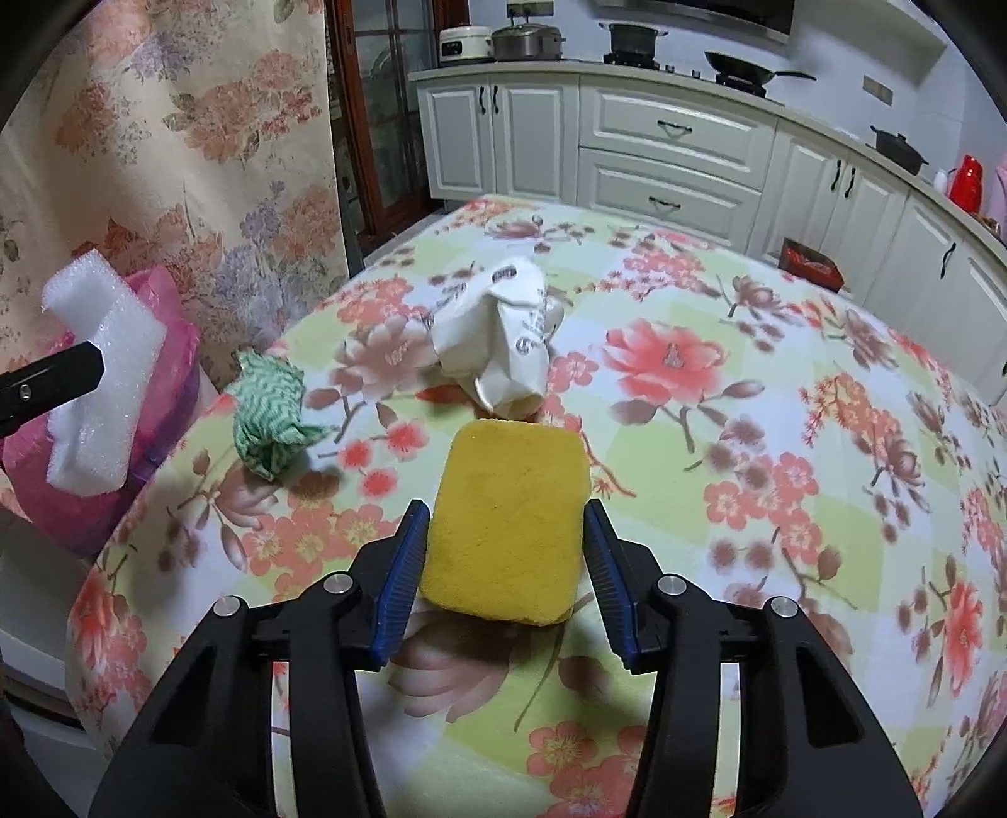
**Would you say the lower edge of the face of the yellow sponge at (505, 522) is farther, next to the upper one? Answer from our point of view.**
nope

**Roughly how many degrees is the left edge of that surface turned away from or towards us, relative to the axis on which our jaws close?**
0°

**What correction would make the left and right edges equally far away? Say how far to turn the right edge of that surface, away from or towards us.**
0°

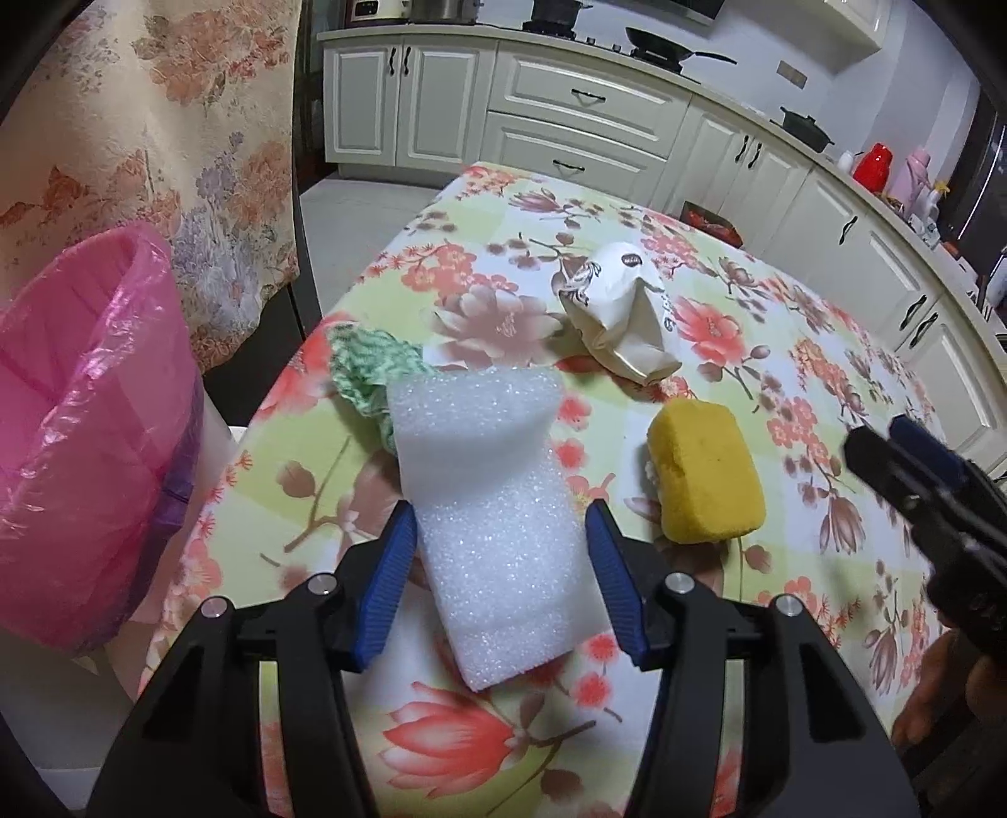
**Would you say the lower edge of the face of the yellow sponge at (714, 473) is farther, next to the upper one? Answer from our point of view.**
nope

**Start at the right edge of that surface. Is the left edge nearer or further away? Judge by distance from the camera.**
nearer

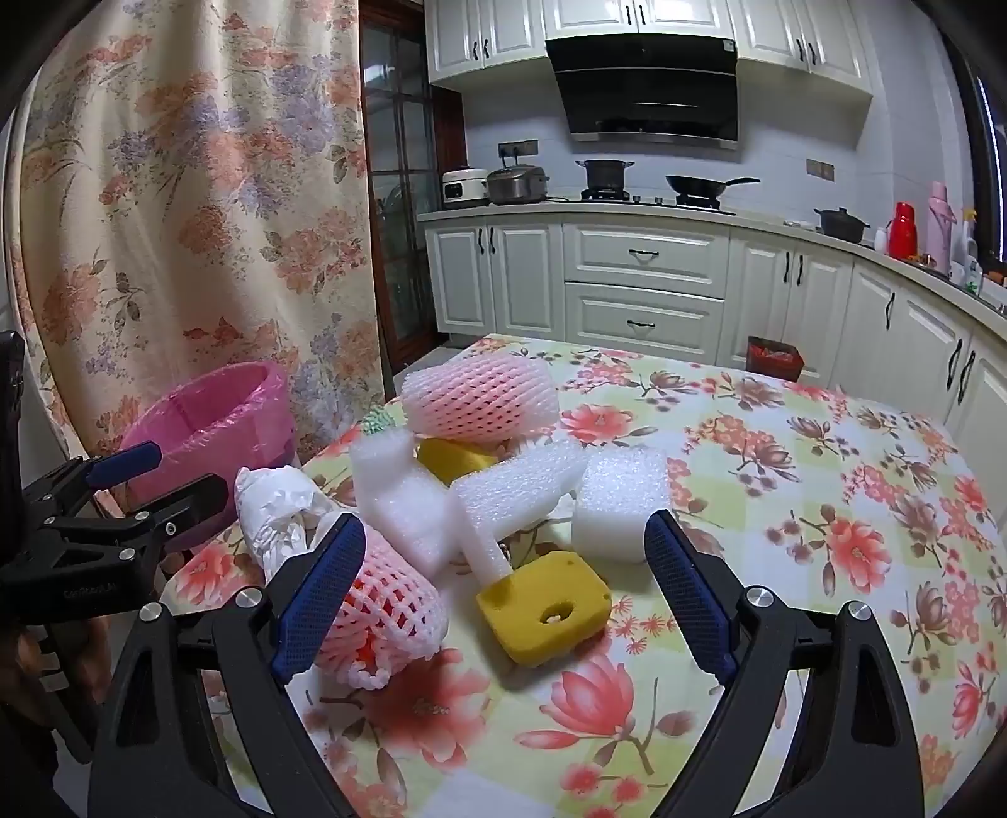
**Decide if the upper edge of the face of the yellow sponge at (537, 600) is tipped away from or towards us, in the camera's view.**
away

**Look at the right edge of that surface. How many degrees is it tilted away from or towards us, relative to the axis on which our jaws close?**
towards by 5°

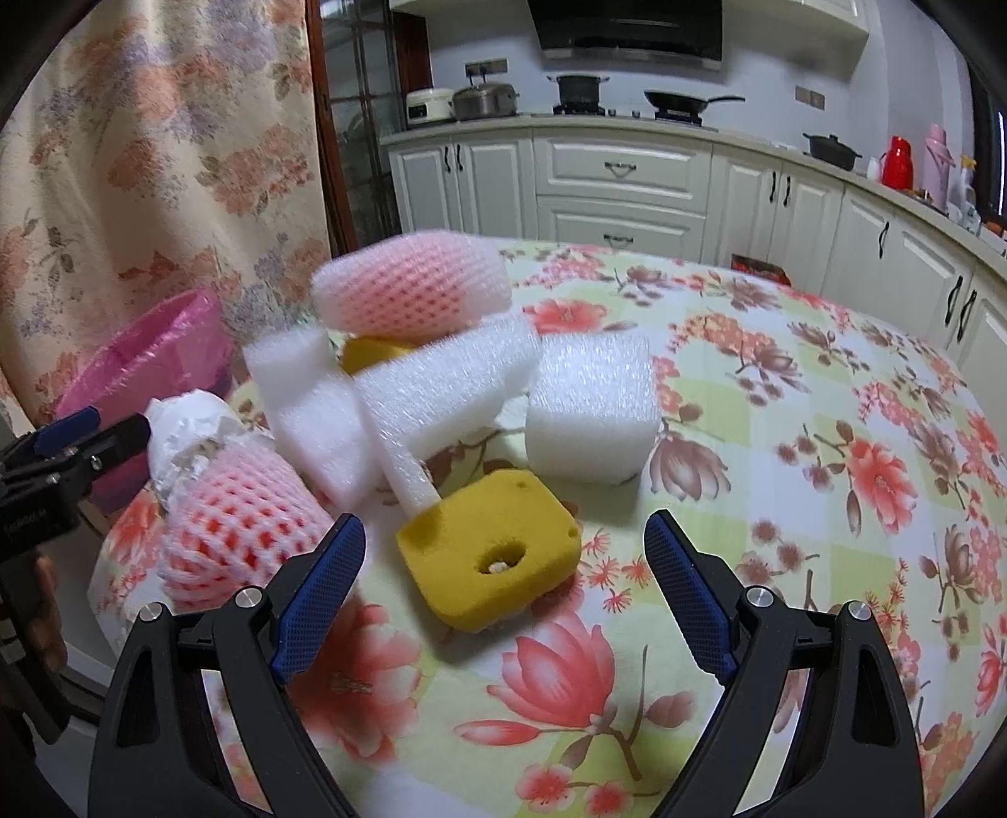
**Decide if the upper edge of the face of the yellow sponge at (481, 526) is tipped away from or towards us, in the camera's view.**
away

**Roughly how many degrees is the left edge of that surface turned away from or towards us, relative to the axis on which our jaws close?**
away by 5°

